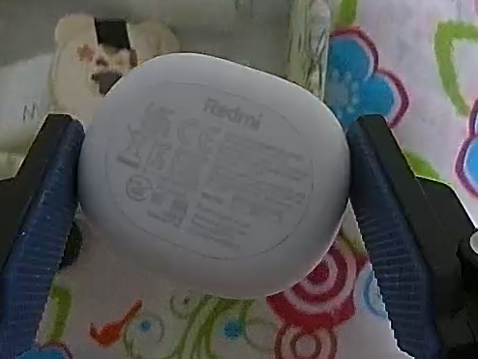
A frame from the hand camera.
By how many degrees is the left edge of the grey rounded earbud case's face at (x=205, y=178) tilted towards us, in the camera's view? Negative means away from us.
-7
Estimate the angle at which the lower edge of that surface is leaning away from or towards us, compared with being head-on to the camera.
3° towards.
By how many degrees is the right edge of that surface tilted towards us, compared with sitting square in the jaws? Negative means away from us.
6
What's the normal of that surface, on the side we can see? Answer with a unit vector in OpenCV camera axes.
[-0.06, -0.05, -1.00]
